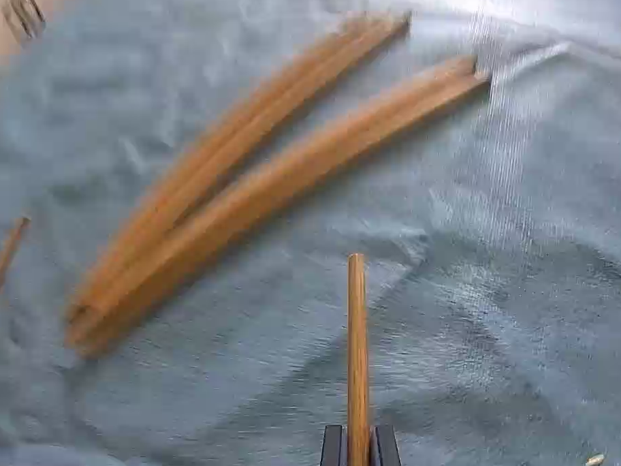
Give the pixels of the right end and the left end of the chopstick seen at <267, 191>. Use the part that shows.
<481, 66> and <76, 349>
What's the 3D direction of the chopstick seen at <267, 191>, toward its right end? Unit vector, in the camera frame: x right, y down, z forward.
(0.79, -0.58, 0.19)
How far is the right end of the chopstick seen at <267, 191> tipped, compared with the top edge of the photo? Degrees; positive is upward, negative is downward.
35
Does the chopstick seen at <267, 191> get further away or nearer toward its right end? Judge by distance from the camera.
further away
